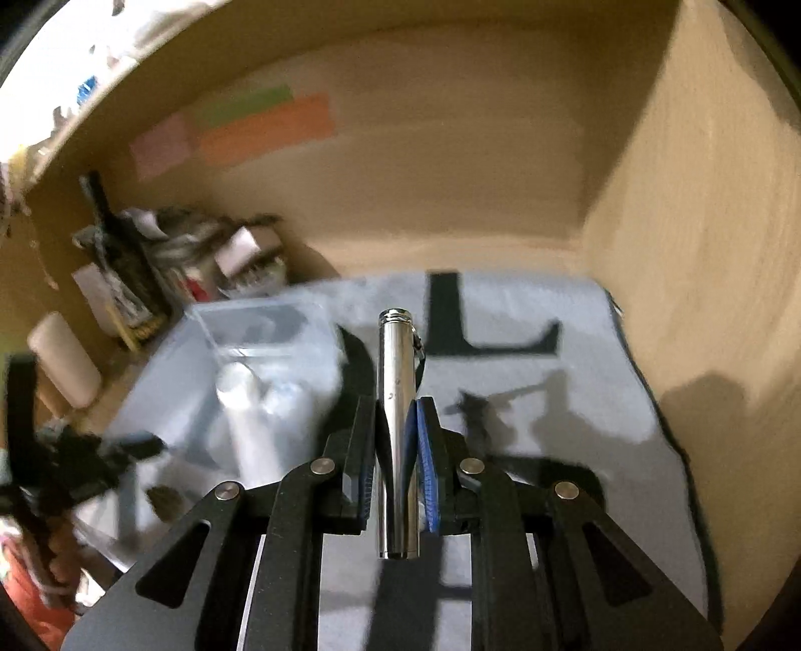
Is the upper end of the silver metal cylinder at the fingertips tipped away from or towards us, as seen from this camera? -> Away from us.
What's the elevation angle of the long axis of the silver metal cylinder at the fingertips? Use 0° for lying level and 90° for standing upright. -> 14°.
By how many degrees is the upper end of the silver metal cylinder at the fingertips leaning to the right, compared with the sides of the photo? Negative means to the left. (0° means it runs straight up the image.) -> -1
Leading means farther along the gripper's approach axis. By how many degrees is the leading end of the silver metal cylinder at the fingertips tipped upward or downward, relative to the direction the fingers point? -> 40° upward.
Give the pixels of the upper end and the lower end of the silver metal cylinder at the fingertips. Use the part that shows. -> (x=394, y=308) and (x=398, y=559)
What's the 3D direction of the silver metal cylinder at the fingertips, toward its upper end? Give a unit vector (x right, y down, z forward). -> [-0.03, -0.80, 0.60]
